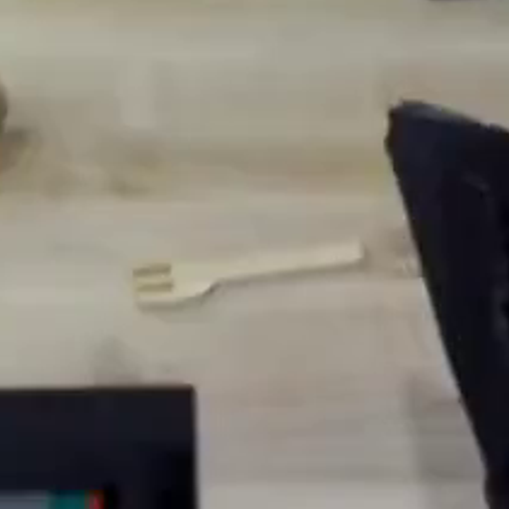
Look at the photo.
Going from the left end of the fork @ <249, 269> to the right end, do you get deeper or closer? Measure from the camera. Deeper
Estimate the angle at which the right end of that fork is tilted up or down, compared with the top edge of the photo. Up by 10 degrees
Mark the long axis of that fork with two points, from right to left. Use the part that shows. <365, 249> and <134, 289>
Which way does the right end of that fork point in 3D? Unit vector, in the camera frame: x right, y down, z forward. (0.97, -0.17, 0.16)
